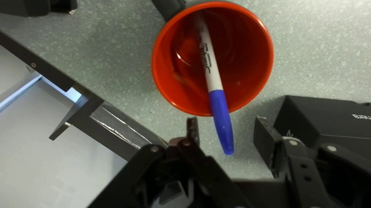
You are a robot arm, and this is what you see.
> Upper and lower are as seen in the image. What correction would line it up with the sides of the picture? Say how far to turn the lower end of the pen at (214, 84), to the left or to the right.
turn it 12° left
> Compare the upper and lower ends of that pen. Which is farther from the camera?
upper
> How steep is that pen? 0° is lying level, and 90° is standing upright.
51°
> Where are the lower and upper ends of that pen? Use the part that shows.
(228, 154) and (199, 11)
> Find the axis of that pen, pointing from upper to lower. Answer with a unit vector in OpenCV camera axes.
[0.14, 0.93, -0.33]
